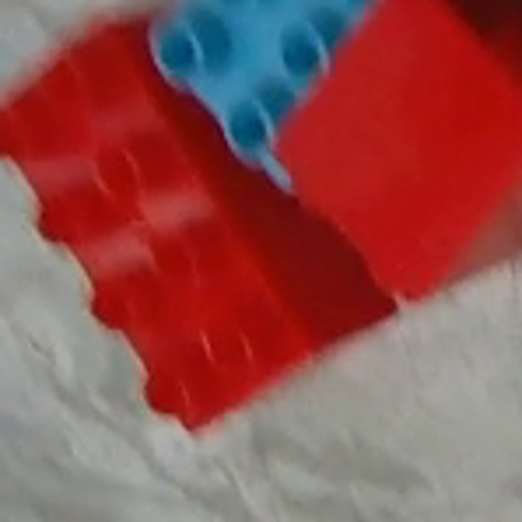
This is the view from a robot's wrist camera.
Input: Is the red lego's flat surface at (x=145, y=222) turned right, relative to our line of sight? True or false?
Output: false
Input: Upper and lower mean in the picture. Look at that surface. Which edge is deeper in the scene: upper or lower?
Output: the lower edge
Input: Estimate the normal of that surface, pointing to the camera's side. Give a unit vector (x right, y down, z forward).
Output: [-0.66, 0.24, -0.72]
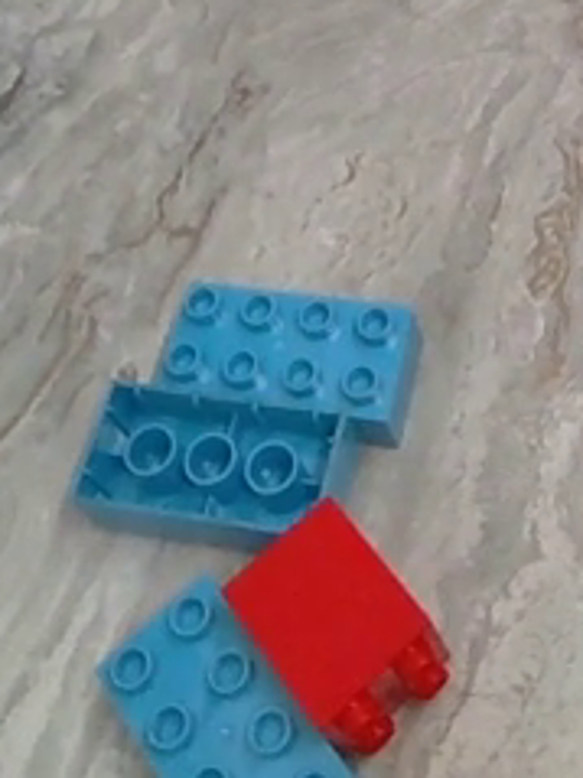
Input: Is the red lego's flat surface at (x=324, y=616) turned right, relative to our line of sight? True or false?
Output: false
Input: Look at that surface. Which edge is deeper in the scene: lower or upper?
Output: the upper edge
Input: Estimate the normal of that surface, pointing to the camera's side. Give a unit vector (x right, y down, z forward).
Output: [-0.24, -0.38, -0.90]
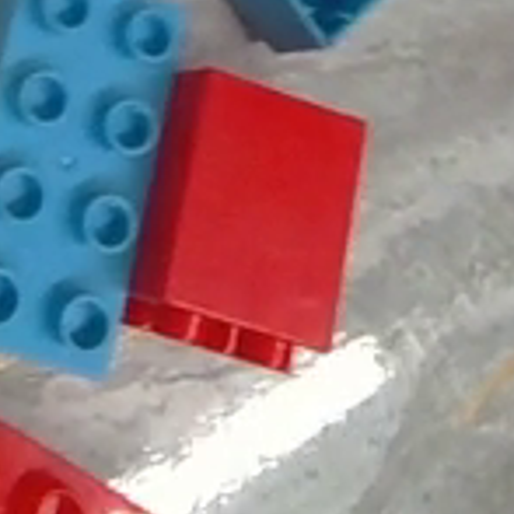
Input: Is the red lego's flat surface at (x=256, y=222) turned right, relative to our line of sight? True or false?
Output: true
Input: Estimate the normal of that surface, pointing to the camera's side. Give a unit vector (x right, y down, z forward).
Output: [0.48, 0.06, -0.88]
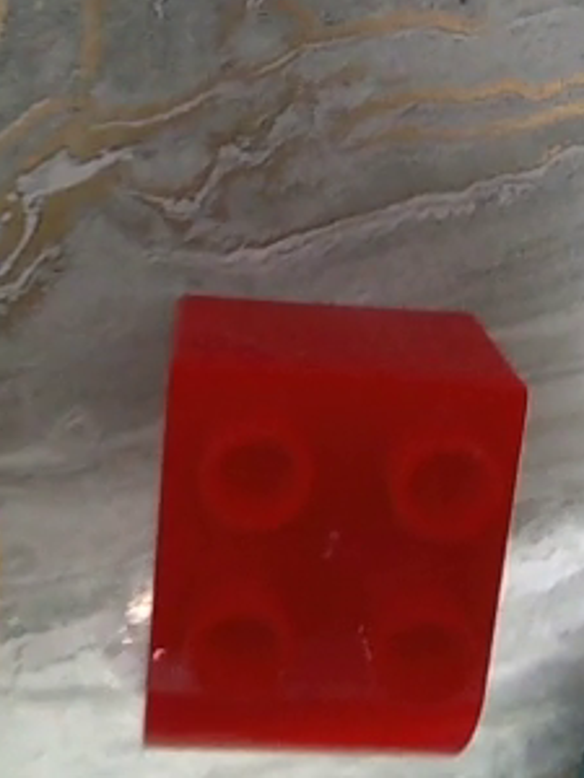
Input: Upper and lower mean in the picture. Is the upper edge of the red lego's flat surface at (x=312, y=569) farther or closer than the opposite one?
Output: closer
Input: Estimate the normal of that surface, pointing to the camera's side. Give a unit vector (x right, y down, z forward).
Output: [0.10, 0.29, -0.95]
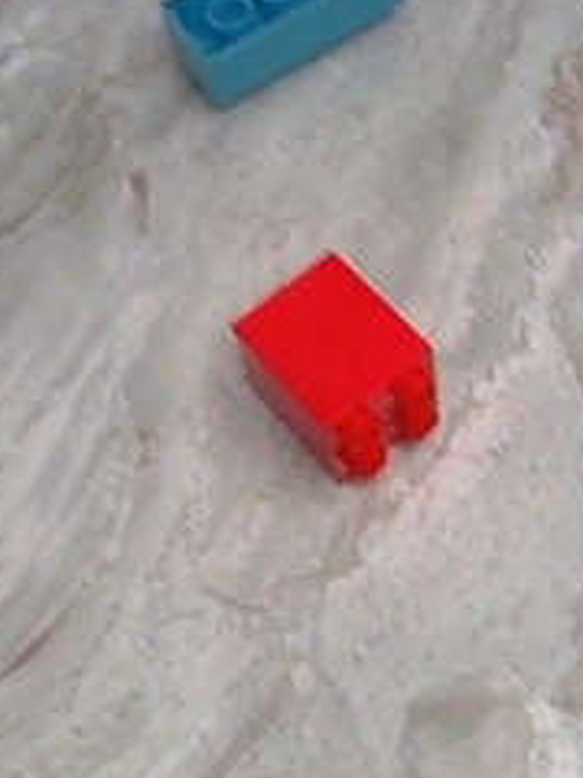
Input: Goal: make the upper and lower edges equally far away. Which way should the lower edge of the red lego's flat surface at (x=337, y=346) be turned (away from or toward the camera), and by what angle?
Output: turn it away from the camera by 30 deg
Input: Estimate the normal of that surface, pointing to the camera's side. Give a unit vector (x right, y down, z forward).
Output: [-0.14, -0.47, -0.87]
